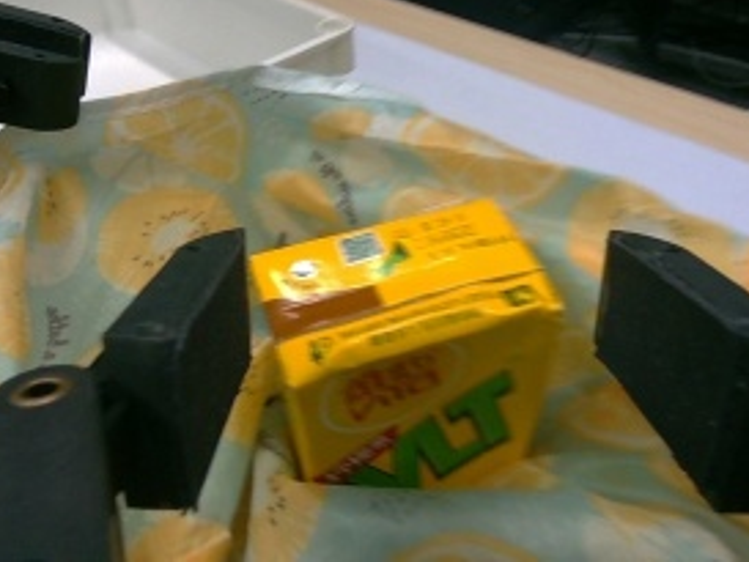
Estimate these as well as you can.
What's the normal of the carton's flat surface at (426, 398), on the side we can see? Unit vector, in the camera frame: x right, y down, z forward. x=0.26, y=0.62, z=-0.74
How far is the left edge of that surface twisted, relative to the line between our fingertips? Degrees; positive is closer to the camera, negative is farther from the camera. 15
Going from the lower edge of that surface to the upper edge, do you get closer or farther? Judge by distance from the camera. closer
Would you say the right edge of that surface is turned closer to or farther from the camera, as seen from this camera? farther
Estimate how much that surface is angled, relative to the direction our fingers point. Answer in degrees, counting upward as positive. -18
